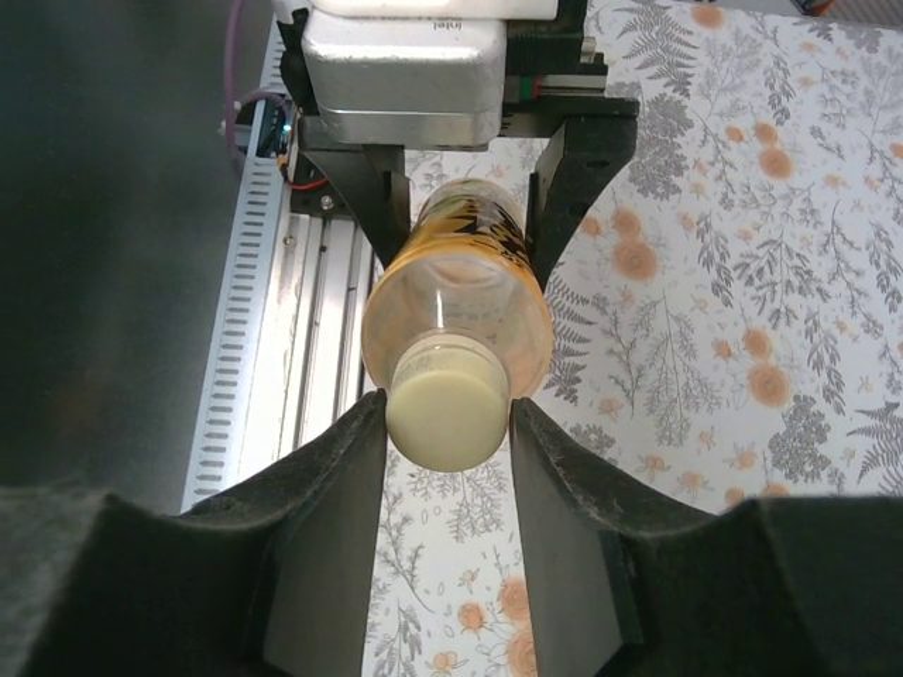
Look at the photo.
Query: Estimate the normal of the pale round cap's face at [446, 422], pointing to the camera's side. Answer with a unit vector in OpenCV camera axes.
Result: (0.03, 0.41, -0.91)
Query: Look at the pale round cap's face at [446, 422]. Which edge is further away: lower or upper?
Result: the lower edge
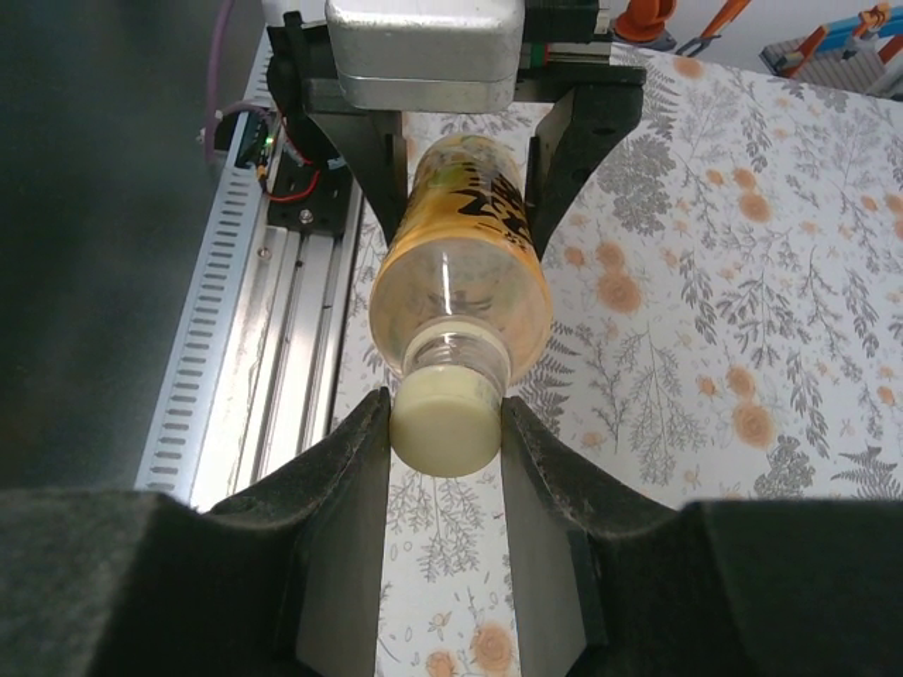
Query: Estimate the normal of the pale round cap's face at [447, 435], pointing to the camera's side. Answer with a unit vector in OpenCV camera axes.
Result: (-0.03, 0.51, -0.86)
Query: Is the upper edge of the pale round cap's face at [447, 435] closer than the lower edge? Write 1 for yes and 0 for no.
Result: 1
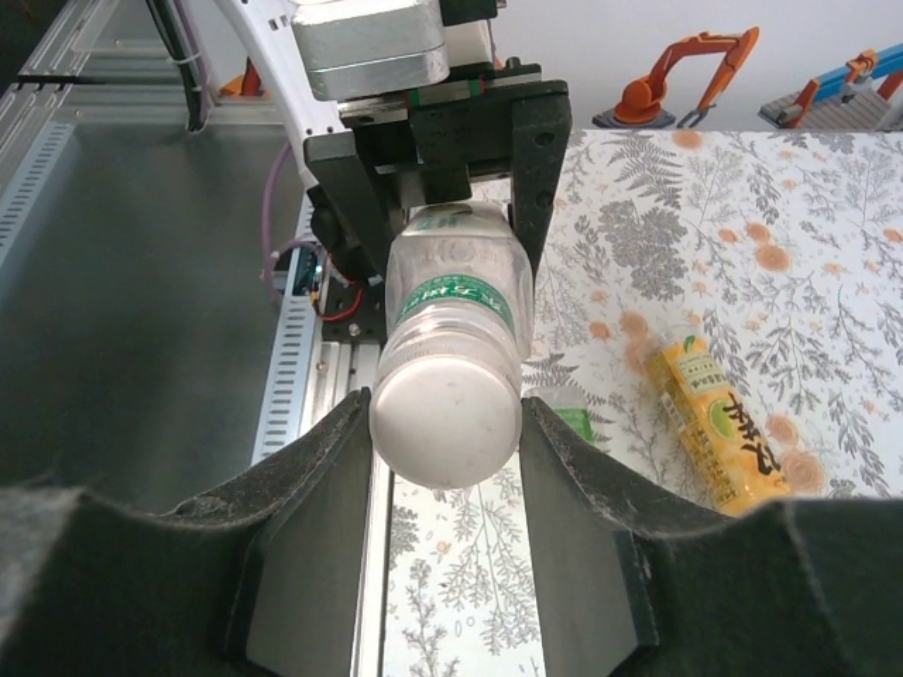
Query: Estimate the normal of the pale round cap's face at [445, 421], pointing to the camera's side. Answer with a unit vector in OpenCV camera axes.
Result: (0.00, 0.30, -0.95)
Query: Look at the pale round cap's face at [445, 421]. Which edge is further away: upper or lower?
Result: the lower edge
